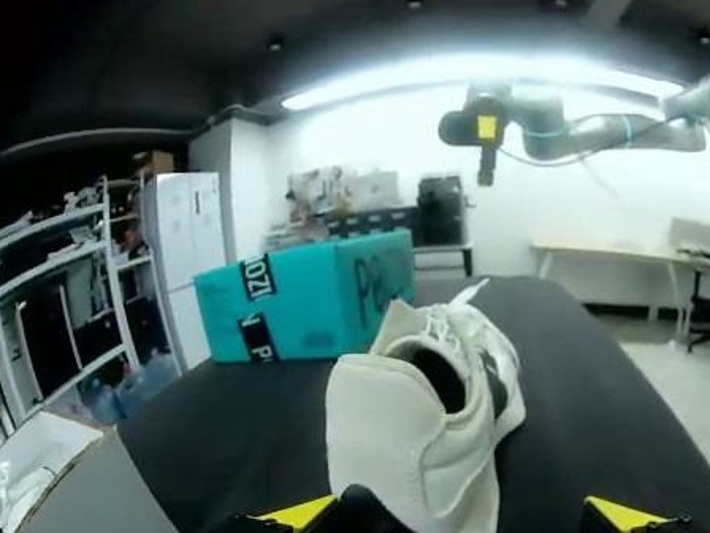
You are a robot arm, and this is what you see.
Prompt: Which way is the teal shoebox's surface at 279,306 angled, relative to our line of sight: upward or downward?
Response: down

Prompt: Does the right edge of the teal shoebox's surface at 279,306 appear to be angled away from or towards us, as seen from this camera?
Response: towards

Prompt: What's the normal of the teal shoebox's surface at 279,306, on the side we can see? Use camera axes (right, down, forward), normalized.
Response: x=-0.37, y=0.15, z=-0.92

